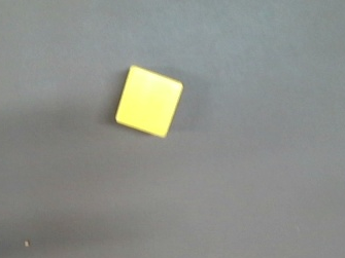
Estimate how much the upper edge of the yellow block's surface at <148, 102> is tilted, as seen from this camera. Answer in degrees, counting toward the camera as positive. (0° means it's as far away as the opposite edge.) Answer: 1
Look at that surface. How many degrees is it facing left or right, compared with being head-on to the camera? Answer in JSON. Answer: {"direction": "right", "degrees": 1}
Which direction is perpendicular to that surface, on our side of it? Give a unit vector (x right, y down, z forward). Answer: x=0.07, y=0.09, z=-0.99
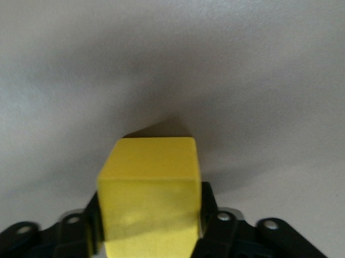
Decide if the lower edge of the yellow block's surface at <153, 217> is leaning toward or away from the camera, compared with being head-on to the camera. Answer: away
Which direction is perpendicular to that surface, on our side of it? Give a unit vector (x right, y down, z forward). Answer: x=-0.04, y=0.32, z=-0.95
